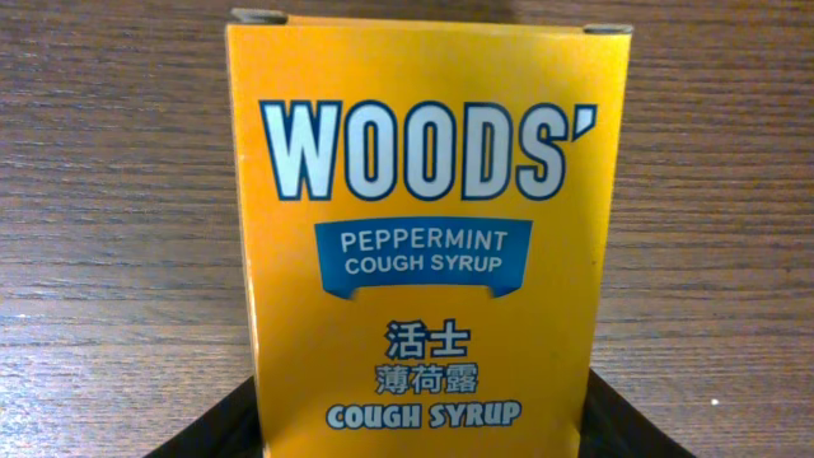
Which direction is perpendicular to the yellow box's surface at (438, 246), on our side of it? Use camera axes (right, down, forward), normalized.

x=0.06, y=0.22, z=-0.97

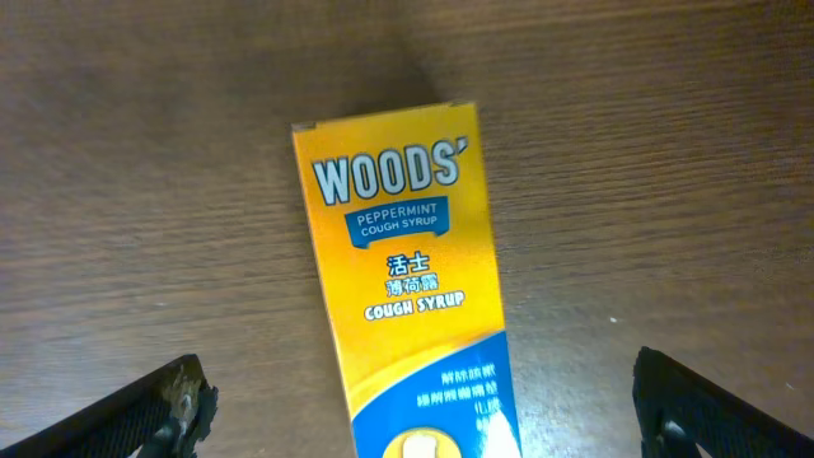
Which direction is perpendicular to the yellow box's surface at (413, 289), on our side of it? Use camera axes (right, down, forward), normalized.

x=0.04, y=0.12, z=-0.99

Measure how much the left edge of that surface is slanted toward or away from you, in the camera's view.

Toward by 3°.

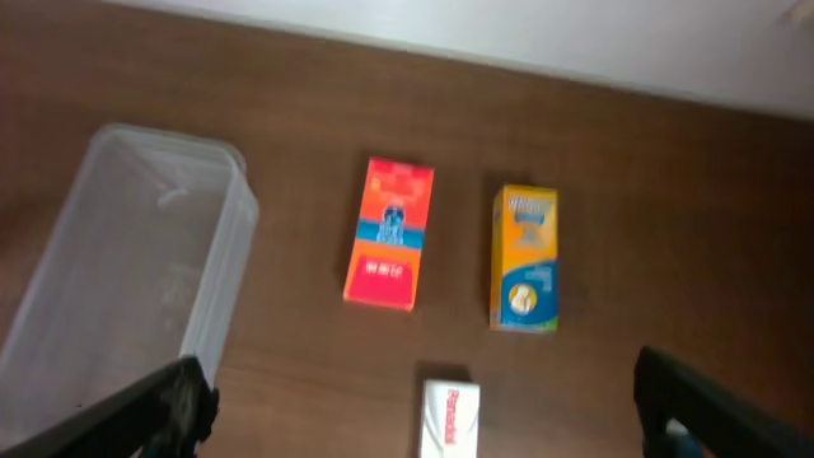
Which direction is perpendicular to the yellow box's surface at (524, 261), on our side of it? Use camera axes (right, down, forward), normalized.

x=0.04, y=-0.26, z=-0.96

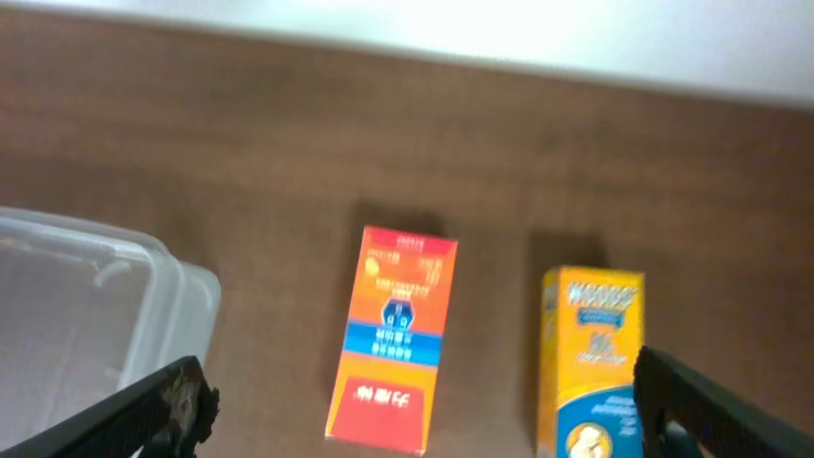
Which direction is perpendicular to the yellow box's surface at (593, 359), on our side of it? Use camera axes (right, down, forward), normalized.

x=-0.05, y=-0.21, z=-0.98

